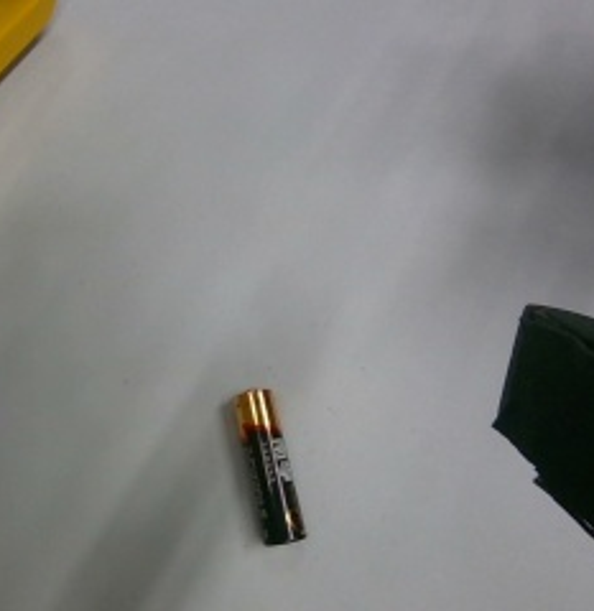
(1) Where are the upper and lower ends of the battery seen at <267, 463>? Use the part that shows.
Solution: <247, 390> and <288, 542>
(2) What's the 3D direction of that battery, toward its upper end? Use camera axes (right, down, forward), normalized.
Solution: x=-0.28, y=-0.91, z=0.29
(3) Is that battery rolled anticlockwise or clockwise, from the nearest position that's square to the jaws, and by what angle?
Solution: 17 degrees anticlockwise
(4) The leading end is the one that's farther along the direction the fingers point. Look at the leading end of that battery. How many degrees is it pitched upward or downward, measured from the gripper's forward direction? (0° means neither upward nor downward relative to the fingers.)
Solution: 51 degrees upward
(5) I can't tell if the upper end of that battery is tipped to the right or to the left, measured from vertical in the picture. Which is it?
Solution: to the left
